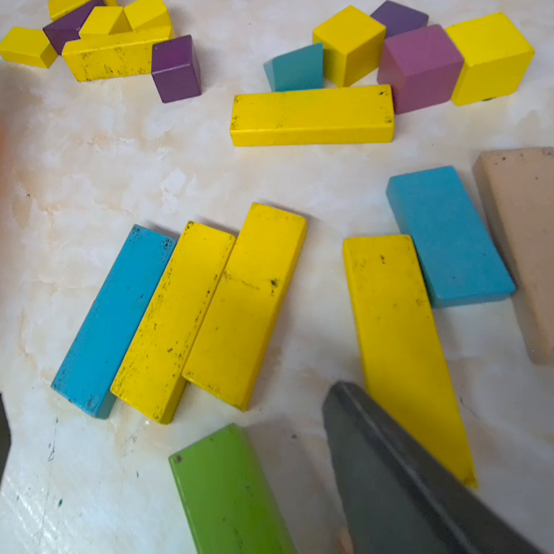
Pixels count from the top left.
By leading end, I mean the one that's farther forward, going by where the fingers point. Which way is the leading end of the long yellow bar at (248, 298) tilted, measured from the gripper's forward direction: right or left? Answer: right
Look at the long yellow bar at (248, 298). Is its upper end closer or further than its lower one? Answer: further
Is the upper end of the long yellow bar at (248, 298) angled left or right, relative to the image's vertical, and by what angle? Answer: 19° right
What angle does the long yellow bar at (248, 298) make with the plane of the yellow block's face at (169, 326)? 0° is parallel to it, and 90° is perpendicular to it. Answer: 0°
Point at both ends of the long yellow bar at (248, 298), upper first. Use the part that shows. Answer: (280, 208) and (214, 395)
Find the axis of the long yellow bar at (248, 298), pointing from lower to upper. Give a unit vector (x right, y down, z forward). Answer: x=0.33, y=-0.89, z=0.31
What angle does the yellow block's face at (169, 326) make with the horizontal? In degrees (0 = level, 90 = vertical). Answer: 1°
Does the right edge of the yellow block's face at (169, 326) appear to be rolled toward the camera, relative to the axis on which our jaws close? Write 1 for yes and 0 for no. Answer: 1
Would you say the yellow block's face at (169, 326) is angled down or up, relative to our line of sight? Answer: up
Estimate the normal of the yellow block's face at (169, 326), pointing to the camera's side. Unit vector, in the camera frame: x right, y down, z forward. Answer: x=-0.07, y=-0.35, z=-0.93
